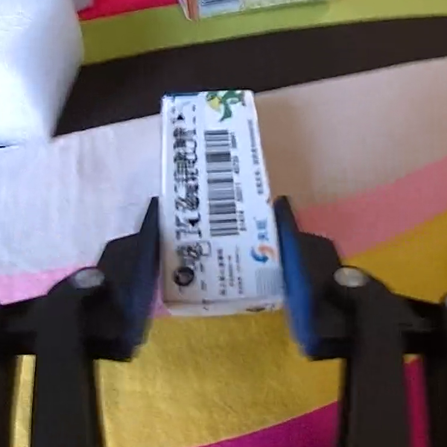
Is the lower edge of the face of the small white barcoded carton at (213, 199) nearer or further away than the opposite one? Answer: nearer
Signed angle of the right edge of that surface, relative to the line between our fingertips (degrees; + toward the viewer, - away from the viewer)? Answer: 1
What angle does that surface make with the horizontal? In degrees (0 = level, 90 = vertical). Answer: 5°
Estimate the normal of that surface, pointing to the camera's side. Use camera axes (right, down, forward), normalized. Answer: x=0.00, y=-0.36, z=-0.93
